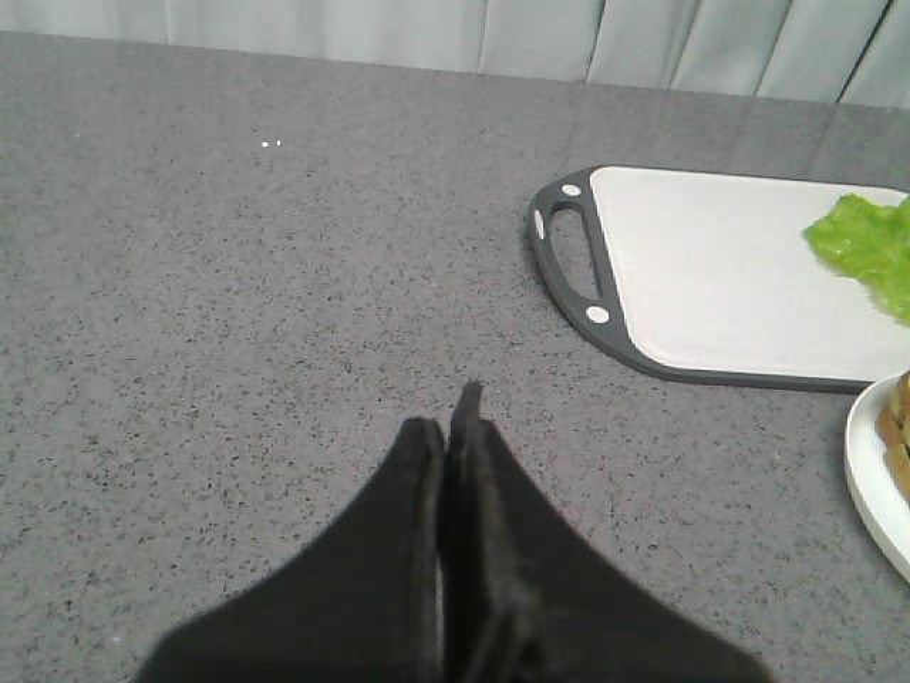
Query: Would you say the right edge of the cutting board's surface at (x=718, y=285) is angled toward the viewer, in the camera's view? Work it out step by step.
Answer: Normal (right, down, forward): x=0.10, y=-0.70, z=-0.71
Result: No
